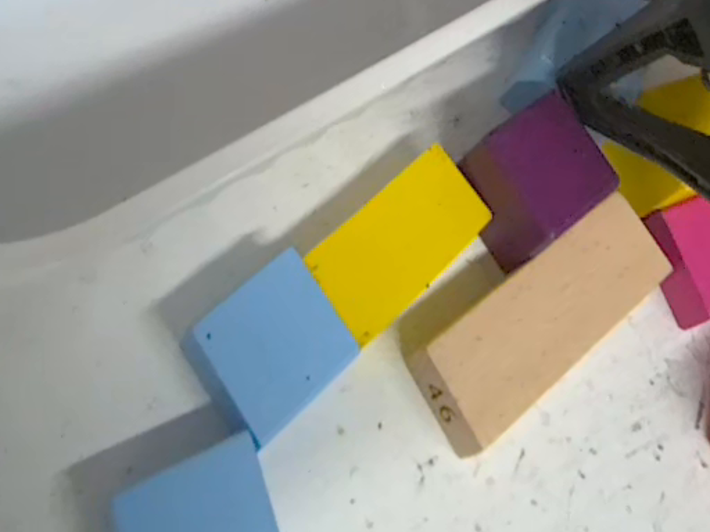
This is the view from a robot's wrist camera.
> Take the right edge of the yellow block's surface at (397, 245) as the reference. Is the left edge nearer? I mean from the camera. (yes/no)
yes
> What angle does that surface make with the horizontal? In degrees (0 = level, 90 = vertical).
1 degree
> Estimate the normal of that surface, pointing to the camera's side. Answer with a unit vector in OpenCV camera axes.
[0.31, -0.24, -0.92]
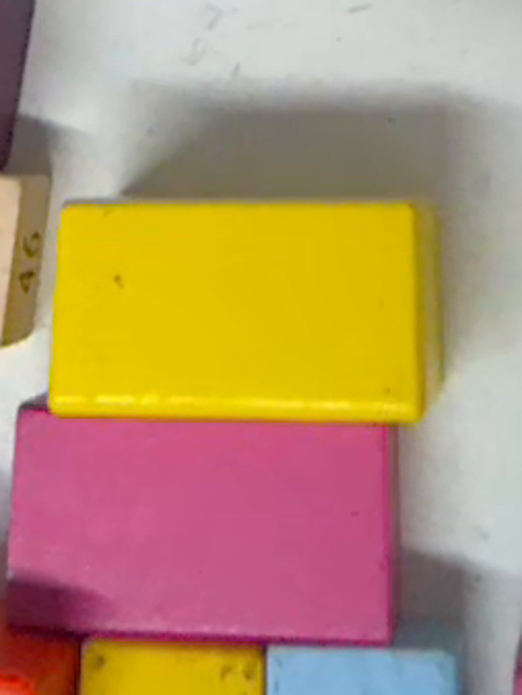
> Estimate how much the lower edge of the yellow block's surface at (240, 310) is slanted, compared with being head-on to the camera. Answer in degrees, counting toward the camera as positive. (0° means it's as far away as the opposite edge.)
-6
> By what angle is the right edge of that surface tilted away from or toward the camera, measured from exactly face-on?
13 degrees toward
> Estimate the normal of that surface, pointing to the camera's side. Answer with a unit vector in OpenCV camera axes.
[-0.21, 0.13, -0.97]
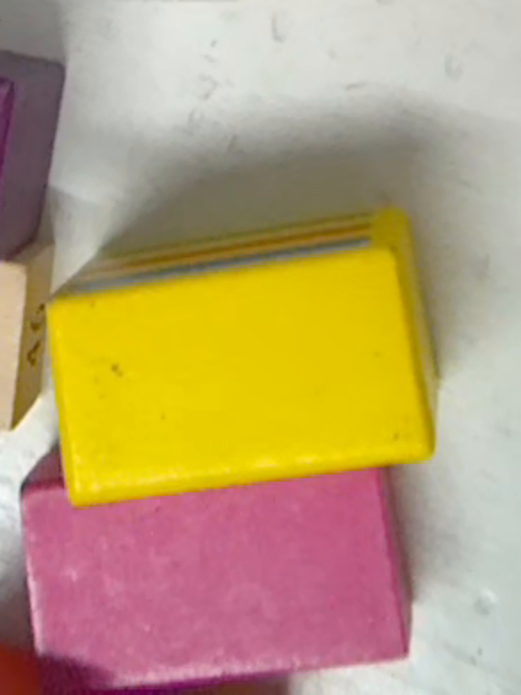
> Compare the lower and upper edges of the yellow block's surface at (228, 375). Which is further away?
lower
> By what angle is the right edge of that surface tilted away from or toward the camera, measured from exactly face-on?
11 degrees toward
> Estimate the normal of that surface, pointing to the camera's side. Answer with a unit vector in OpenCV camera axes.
[-0.16, 0.29, -0.95]
